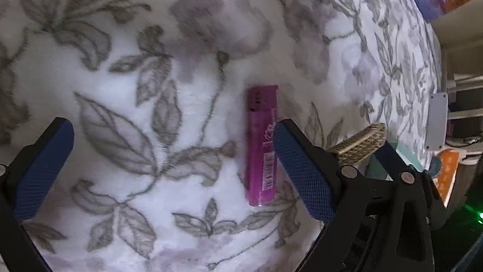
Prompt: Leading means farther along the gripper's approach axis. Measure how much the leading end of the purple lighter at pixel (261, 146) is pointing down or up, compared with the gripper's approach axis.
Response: 68 degrees up.

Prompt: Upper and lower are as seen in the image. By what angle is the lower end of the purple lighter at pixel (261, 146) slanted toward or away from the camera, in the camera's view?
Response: 18 degrees away.

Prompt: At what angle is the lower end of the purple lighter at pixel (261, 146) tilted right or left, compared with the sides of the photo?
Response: 1 degree left.

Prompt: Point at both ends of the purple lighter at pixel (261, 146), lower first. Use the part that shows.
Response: (257, 206) and (260, 85)

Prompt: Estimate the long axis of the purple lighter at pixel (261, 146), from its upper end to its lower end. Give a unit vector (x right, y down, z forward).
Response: x=0.02, y=0.97, z=0.25

